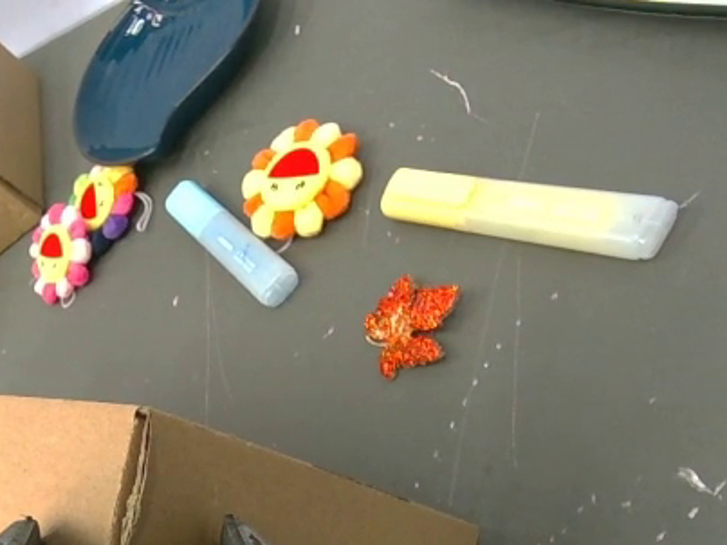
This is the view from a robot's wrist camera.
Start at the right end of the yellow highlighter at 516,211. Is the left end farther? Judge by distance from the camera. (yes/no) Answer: yes
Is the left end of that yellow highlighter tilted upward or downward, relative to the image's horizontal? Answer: up
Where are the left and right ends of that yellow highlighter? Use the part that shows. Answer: 384,189 and 668,235
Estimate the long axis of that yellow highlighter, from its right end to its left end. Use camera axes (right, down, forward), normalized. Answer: x=-0.80, y=-0.23, z=0.55
